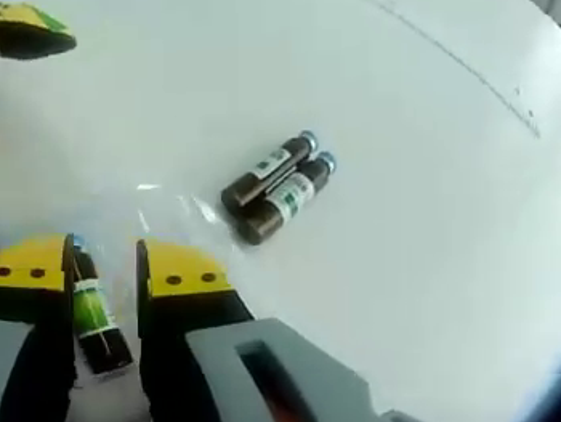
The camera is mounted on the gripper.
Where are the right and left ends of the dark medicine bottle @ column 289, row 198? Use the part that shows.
column 332, row 156 and column 242, row 237
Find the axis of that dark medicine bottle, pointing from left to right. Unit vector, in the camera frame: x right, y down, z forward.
[0.67, -0.57, 0.46]
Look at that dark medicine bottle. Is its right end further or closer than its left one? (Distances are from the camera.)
further
